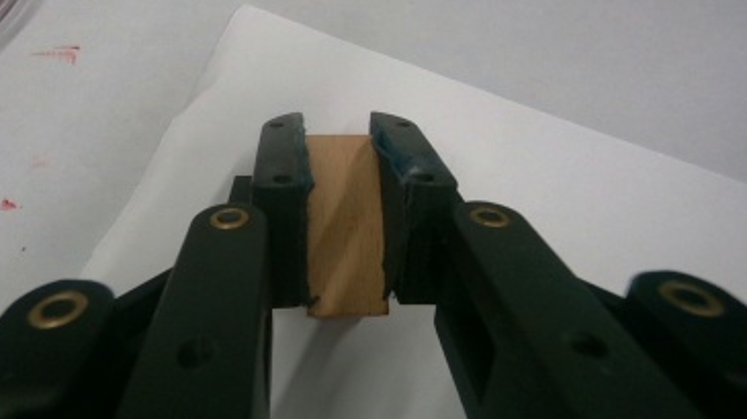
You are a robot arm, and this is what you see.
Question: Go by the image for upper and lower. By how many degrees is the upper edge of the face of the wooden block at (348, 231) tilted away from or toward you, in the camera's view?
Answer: 13 deg away

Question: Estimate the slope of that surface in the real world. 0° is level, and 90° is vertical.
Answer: 4 deg

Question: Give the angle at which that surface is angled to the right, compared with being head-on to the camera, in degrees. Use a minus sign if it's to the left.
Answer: 3

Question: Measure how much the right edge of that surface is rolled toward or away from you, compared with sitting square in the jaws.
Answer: 1 deg toward

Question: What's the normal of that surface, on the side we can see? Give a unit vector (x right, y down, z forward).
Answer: x=0.10, y=-0.28, z=-0.96

